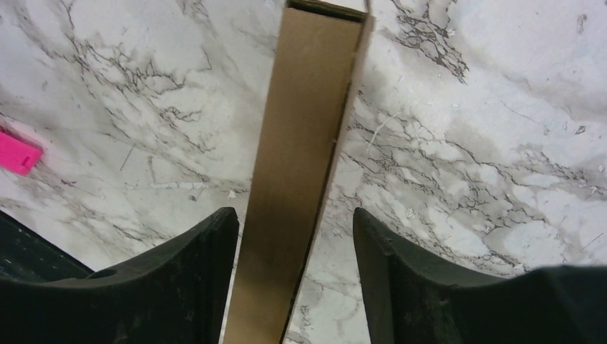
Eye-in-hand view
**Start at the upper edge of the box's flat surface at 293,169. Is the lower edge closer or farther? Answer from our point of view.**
farther

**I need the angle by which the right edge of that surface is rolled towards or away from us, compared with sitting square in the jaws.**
towards by 12°

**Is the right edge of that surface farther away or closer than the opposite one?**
closer

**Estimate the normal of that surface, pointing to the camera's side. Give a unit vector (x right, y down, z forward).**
(-0.21, 0.33, -0.92)

